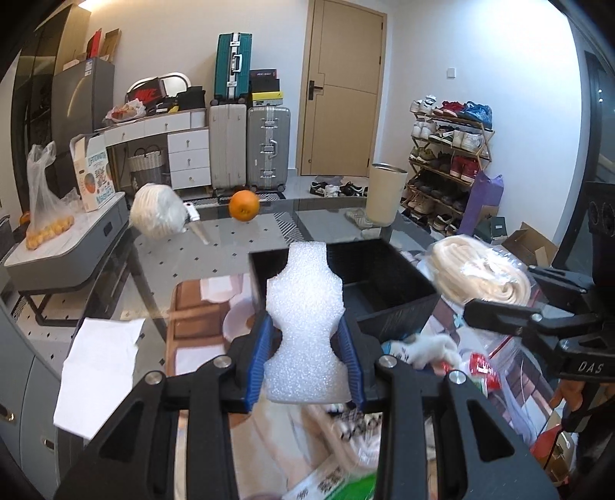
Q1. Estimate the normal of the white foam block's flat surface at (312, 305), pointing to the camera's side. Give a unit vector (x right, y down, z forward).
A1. (0.04, -0.68, -0.74)

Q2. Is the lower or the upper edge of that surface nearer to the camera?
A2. the lower edge

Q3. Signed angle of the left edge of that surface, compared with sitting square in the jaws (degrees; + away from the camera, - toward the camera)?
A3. -1

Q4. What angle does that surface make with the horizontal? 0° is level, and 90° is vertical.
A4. 15 deg

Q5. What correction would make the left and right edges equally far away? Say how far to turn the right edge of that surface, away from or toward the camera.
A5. turn it toward the camera by 4 deg

